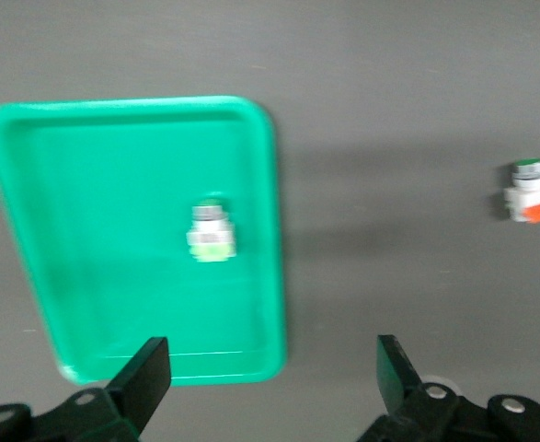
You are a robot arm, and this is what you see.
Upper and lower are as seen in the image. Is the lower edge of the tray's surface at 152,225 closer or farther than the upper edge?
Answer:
farther
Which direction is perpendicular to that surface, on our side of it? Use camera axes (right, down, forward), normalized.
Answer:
[-0.05, 0.34, -0.94]
